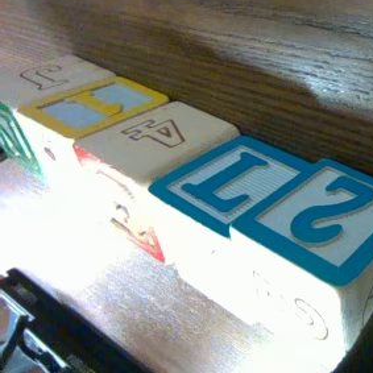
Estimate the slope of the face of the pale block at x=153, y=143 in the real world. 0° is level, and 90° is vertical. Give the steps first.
Normal (right, down, forward): x=-0.24, y=-0.77, z=-0.59
Up: x=-0.78, y=0.50, z=-0.38
Result: 89°.
